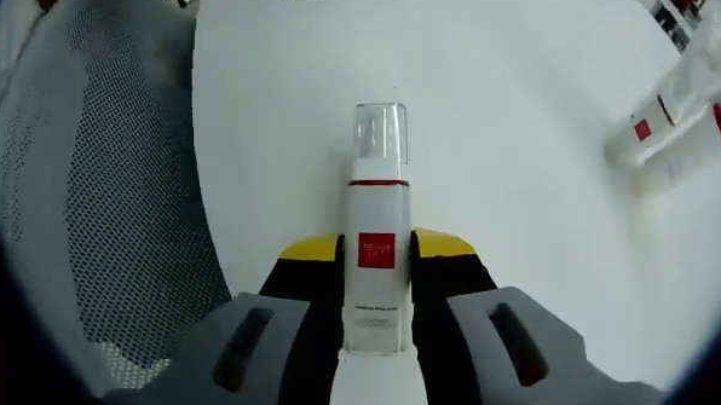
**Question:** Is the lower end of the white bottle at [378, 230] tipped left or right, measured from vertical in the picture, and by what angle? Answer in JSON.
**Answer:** {"direction": "none", "degrees": 0}

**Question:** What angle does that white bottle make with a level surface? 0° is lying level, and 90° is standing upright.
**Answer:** 6°

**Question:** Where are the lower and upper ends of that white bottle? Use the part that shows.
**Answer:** [377, 353] and [379, 104]

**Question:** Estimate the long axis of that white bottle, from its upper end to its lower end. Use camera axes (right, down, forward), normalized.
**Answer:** [-0.02, 1.00, -0.09]

